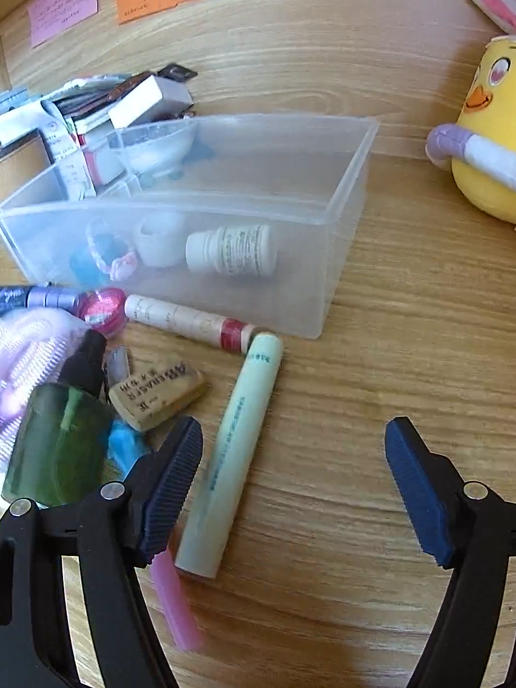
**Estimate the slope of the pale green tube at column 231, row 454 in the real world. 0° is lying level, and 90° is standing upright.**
2°

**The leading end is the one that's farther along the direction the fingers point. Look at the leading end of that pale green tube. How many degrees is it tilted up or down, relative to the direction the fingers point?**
38° up

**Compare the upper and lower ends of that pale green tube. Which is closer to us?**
lower

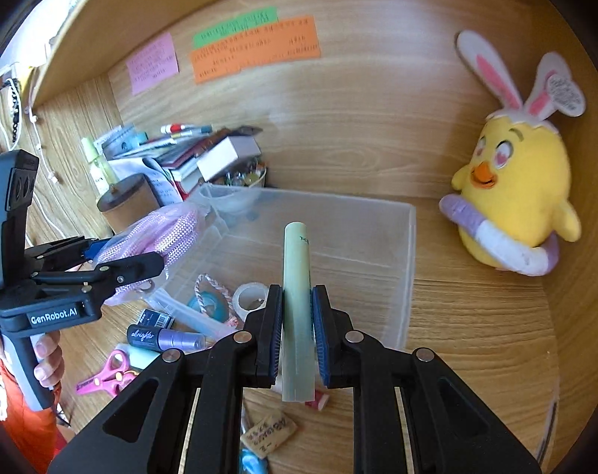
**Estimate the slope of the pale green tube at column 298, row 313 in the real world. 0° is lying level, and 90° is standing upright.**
5°

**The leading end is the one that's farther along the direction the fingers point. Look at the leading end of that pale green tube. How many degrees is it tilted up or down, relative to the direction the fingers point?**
32° up

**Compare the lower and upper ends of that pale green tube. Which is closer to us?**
lower

